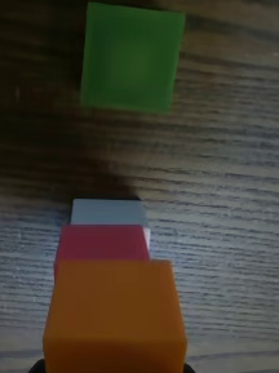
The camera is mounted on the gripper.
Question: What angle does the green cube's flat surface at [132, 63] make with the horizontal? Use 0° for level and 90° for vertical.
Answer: 2 degrees.

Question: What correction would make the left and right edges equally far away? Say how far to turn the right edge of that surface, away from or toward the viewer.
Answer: Turn it 4 degrees toward the viewer.

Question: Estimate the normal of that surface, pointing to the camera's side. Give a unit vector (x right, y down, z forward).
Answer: (0.08, 0.31, -0.95)

